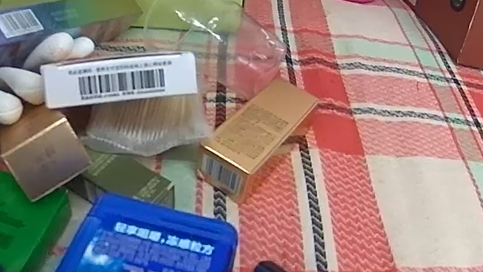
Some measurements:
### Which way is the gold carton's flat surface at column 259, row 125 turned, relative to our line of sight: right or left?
right

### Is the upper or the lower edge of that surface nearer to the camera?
lower

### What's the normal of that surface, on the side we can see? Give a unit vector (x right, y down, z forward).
x=0.19, y=-0.71, z=-0.68

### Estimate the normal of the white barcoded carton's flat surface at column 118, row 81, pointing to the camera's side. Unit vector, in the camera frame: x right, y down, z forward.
x=0.35, y=0.17, z=-0.92

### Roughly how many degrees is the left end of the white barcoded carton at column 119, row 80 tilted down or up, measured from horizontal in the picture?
6° down

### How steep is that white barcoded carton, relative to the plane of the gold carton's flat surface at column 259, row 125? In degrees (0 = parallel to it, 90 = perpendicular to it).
1°

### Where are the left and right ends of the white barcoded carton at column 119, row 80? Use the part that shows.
column 42, row 88 and column 197, row 73

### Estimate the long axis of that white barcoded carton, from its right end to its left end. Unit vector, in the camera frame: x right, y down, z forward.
x=-0.93, y=0.10, z=-0.34

